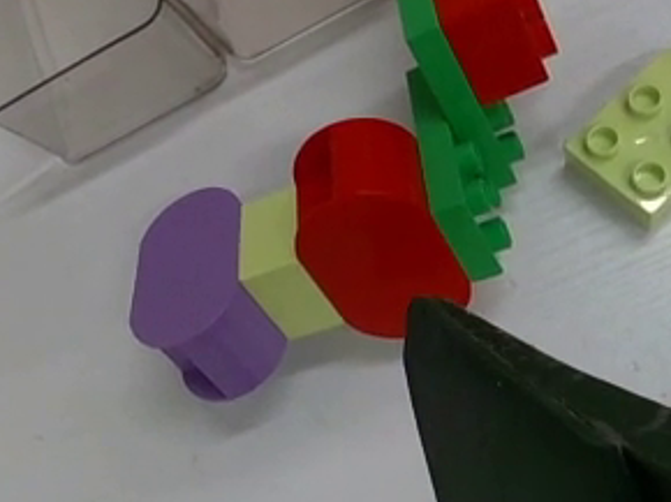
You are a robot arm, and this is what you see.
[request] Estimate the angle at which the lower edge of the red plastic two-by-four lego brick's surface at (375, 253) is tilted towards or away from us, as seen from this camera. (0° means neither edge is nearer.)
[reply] 45° away.
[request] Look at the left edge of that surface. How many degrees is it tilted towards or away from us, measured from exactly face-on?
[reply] 7° towards.
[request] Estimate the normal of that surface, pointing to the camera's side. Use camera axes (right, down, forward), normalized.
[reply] x=0.05, y=0.71, z=-0.70
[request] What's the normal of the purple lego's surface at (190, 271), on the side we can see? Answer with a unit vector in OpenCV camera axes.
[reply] x=-0.42, y=-0.59, z=-0.69
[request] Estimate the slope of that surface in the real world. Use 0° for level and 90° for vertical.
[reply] 29°.
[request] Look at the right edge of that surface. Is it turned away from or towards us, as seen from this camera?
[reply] Towards.
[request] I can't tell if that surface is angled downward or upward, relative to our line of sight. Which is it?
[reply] Up.
